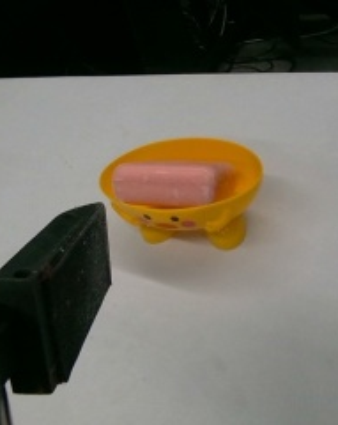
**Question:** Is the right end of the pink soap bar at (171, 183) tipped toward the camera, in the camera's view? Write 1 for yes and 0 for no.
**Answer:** 1

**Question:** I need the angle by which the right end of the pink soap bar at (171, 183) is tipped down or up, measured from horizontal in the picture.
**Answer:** Up by 2°

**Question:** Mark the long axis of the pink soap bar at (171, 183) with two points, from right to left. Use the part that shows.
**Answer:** (229, 181) and (112, 185)

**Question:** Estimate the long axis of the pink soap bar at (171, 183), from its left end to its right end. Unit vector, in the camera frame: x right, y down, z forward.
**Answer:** (0.91, 0.00, -0.42)

